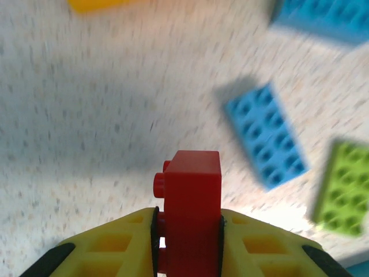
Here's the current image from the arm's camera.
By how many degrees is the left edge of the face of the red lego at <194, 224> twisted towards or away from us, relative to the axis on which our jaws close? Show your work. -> Normal (right, down, forward): [-0.12, 0.10, -0.99]
Line between the fingertips: [1.00, 0.00, -0.02]
Result: Away by 6 degrees
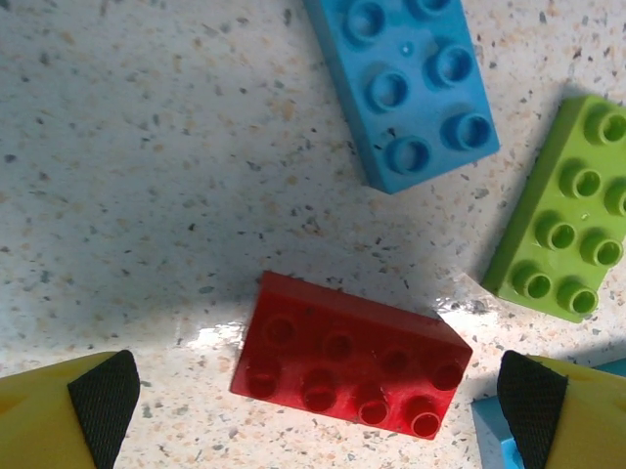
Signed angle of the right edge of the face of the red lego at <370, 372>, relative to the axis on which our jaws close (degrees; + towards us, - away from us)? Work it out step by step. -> Normal (right, down, forward): [0.07, 0.21, -0.98]
Line between the fingertips: [1.00, 0.00, -0.02]
Result: -5
